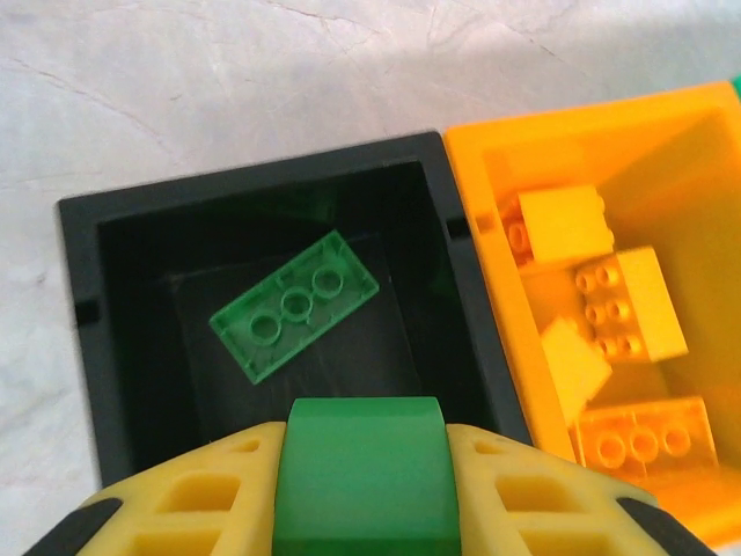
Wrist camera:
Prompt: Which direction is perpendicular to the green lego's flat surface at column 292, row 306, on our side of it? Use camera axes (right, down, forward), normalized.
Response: [0.22, -0.17, -0.96]

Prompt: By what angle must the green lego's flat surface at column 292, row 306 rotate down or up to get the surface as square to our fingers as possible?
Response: turn it 36 degrees down

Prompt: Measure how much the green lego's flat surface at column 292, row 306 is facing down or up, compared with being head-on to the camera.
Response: 6 degrees up

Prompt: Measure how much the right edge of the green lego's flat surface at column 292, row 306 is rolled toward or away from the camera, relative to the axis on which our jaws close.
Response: 12 degrees away from the camera

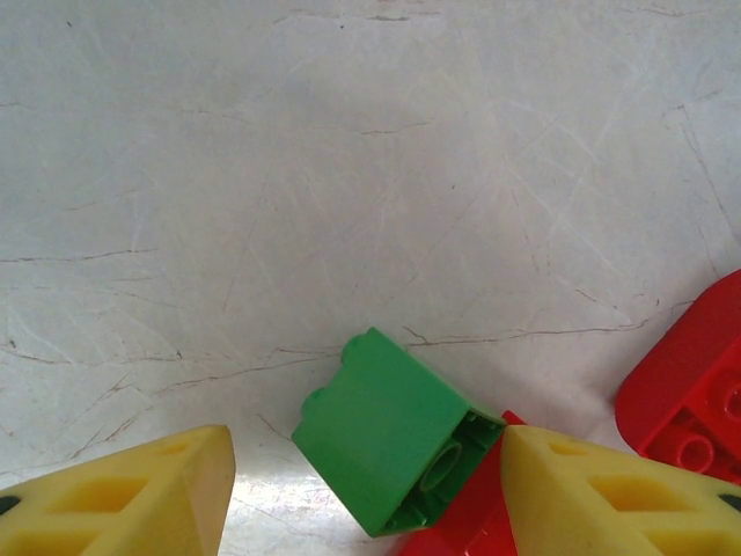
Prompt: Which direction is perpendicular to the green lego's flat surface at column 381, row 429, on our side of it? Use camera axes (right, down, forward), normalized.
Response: [-0.42, -0.40, -0.82]

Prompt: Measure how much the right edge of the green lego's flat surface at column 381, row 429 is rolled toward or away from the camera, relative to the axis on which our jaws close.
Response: 25 degrees toward the camera

